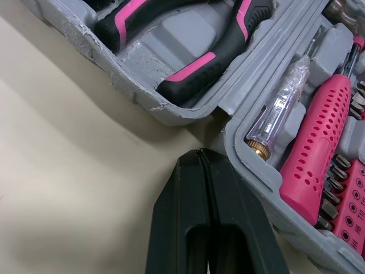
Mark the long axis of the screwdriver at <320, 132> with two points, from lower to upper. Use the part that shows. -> <288, 214> and <358, 36>
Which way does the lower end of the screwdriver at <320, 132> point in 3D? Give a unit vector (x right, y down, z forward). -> [-0.56, 0.68, -0.47]
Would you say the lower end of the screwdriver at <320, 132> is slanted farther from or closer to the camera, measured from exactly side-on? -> Closer to the camera
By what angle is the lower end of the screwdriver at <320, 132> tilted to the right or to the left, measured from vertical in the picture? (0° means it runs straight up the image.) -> 22° to the left
